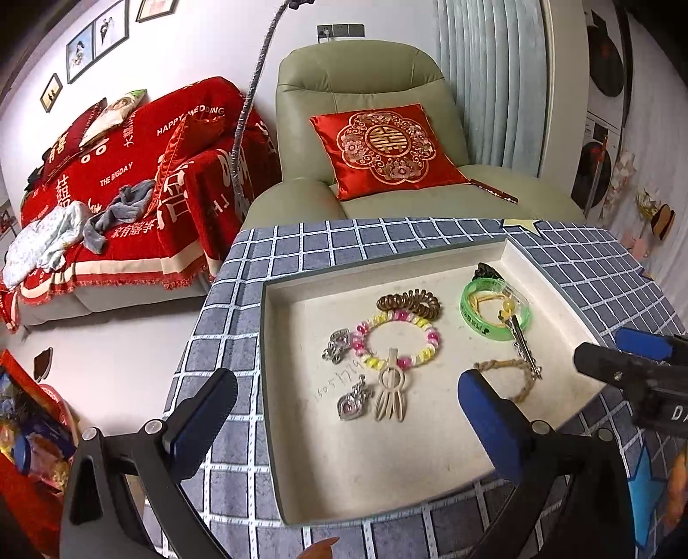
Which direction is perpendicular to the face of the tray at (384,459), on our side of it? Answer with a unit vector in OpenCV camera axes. (-0.07, -0.75, -0.65)
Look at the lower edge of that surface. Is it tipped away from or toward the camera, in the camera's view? toward
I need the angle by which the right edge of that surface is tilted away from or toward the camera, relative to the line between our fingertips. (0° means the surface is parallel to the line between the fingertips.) toward by 4 degrees
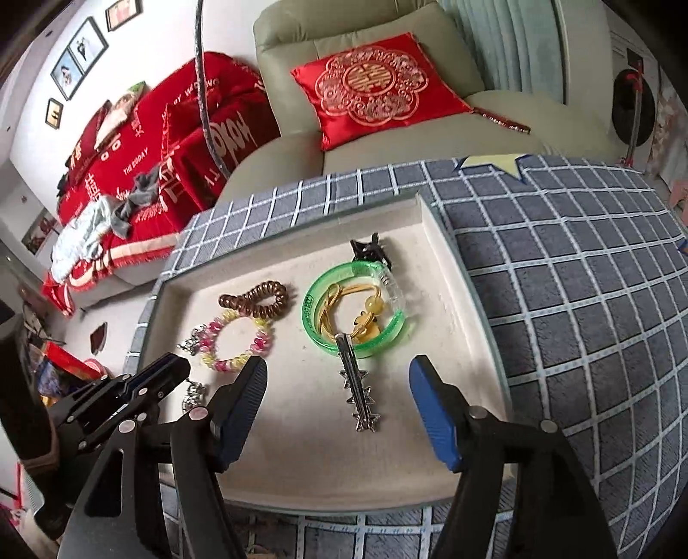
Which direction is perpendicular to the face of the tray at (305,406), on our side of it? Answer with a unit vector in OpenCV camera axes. (-0.29, -0.57, -0.77)
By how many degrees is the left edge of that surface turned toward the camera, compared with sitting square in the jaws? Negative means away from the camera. -18
